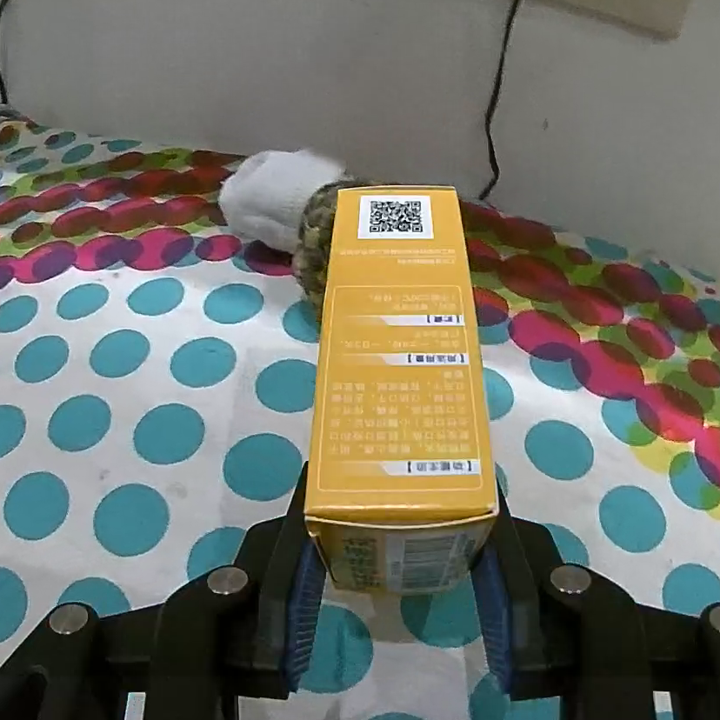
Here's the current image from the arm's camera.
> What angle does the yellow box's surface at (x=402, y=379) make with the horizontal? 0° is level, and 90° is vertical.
9 degrees
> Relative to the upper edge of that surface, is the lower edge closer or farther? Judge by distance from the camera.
closer
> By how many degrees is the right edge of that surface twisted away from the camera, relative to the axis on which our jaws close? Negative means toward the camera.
0
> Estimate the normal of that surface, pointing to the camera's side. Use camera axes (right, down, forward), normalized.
x=-0.05, y=-0.59, z=-0.81
